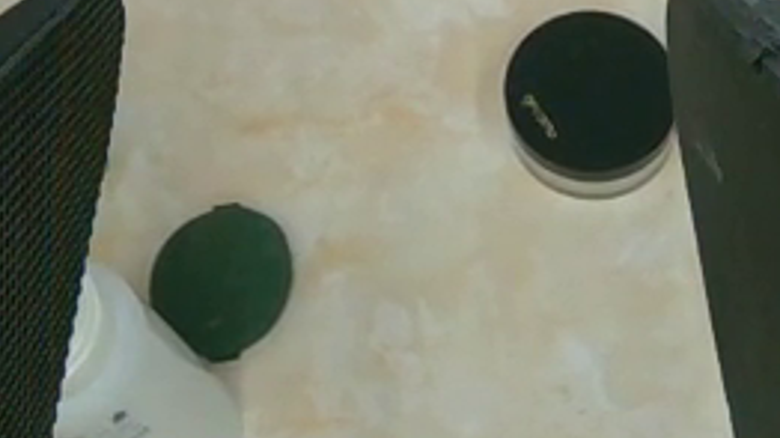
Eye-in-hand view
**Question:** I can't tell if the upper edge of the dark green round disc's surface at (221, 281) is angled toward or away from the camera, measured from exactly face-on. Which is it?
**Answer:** Away.

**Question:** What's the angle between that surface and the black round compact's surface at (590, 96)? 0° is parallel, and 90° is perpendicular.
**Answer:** 1°.

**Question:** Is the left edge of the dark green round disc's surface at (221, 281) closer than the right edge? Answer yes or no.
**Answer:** No.

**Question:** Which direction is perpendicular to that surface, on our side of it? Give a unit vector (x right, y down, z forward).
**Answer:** [-0.13, -0.30, -0.94]

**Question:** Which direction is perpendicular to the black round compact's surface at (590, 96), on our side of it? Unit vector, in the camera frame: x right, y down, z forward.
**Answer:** [-0.15, -0.29, -0.95]

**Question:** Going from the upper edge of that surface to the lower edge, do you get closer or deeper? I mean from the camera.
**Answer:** Closer.

